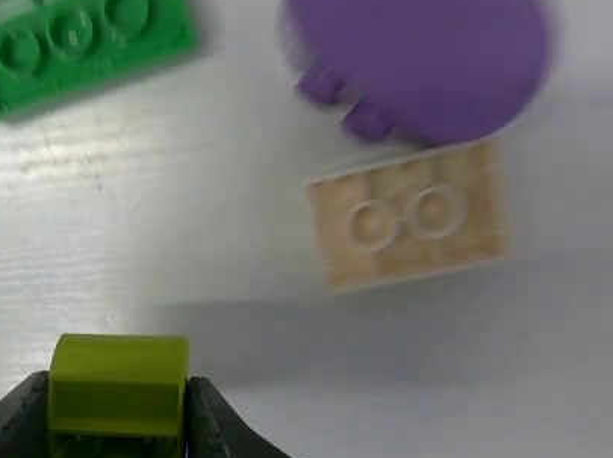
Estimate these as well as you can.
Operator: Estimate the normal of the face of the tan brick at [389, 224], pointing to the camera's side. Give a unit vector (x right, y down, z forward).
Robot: (0.06, 0.11, -0.99)
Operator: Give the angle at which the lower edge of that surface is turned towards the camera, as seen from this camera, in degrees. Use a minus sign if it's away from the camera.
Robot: -6
